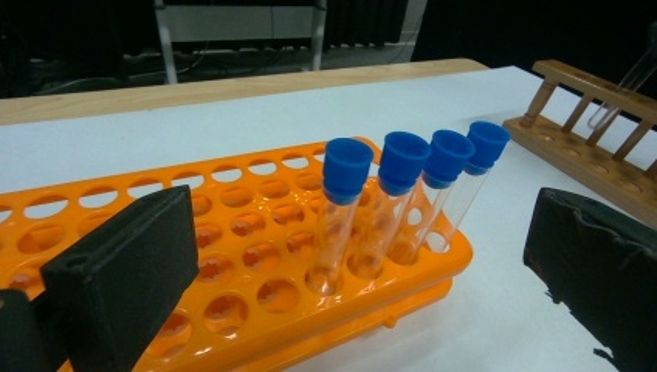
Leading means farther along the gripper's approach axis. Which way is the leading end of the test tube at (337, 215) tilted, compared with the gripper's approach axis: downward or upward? Downward.
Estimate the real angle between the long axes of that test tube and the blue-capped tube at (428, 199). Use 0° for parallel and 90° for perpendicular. 2 deg.
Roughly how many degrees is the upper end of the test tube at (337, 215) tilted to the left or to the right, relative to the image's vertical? 12 deg to the right.
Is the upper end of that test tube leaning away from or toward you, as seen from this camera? Toward me.
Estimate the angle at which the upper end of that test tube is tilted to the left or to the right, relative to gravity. 0 deg.
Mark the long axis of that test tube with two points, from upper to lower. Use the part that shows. (353, 139) and (320, 294)
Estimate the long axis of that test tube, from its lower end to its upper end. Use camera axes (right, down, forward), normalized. (0.12, -0.69, -0.72)
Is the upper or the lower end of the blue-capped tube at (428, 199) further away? The lower end.
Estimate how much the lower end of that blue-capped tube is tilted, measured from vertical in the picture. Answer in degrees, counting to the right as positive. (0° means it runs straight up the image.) -25
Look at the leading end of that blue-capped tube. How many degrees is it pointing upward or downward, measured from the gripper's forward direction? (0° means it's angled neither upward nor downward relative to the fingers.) 63 deg downward.
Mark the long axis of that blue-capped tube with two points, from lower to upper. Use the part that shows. (398, 263) and (459, 133)
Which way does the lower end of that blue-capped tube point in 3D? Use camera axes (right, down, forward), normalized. (-0.12, 0.71, 0.69)
